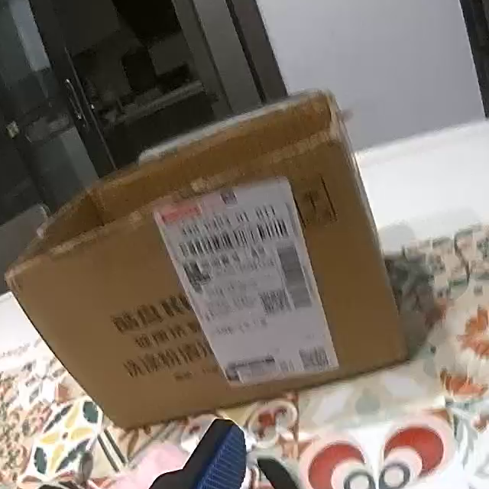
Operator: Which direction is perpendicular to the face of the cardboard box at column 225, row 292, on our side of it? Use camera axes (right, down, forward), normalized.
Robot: x=-0.13, y=0.48, z=-0.87
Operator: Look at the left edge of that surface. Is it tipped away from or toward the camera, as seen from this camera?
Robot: Away
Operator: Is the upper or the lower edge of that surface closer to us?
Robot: Upper
